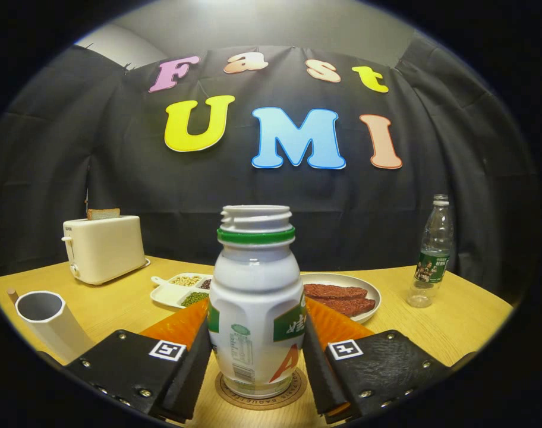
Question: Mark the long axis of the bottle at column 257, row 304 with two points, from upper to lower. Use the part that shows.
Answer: column 255, row 205 and column 259, row 398

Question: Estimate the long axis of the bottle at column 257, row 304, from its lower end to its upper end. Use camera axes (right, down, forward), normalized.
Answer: x=-0.02, y=-1.00, z=0.08

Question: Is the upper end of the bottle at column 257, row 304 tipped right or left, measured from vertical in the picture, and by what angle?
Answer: 1 deg left

